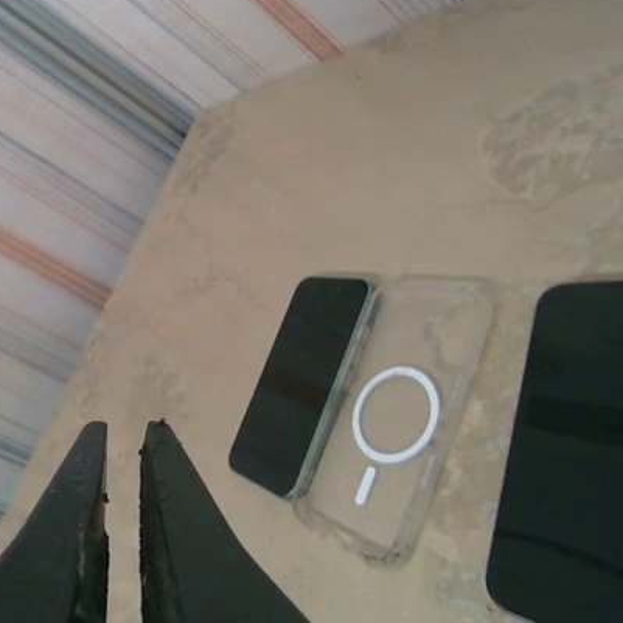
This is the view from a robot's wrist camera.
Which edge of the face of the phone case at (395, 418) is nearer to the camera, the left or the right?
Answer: Right
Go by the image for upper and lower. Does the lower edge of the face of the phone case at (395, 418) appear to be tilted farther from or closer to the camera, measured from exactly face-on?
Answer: Closer
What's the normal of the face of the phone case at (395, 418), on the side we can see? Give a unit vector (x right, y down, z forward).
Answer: [-0.65, -0.44, -0.62]
